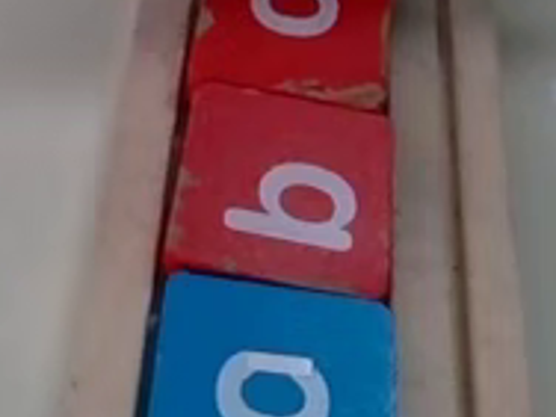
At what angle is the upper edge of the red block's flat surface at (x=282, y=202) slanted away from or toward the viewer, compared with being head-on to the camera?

31° away

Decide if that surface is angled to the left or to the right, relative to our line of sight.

right

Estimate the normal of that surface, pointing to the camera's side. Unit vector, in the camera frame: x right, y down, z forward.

(0.16, -0.51, -0.85)

